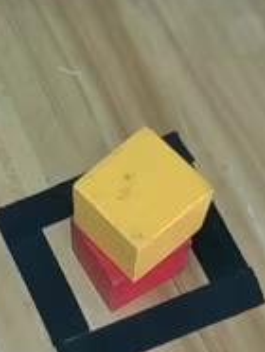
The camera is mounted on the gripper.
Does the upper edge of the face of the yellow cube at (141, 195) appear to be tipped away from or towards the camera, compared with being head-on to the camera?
away from the camera
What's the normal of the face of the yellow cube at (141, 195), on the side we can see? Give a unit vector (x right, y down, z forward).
x=0.07, y=-0.48, z=-0.88
